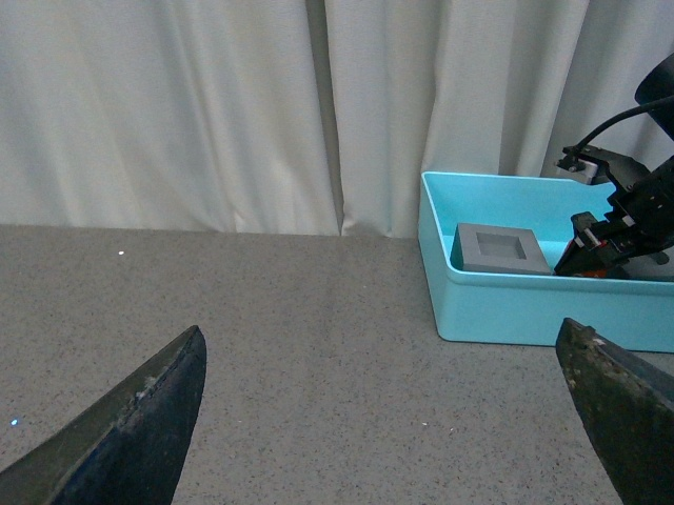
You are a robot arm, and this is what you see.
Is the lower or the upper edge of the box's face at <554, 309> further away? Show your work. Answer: Normal (right, down, forward): (-0.07, 0.65, -0.75)
Result: lower
